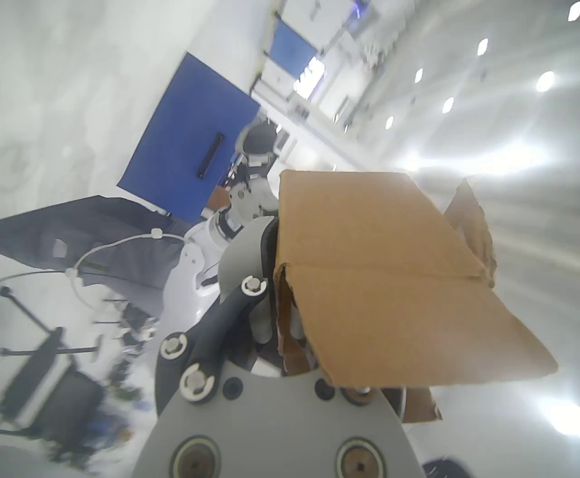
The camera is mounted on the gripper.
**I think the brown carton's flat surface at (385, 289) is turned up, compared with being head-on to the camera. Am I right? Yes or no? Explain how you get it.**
Normal (right, down, forward): (0.07, -0.70, -0.72)
Result: Yes

